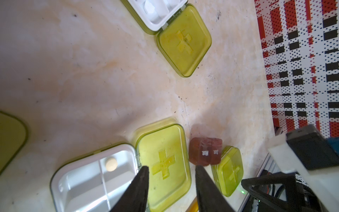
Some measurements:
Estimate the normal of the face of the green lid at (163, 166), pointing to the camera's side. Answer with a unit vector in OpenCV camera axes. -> x=0.56, y=0.01, z=-0.83
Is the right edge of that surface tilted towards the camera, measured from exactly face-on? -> no
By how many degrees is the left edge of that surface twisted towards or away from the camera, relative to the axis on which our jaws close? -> 35° towards the camera
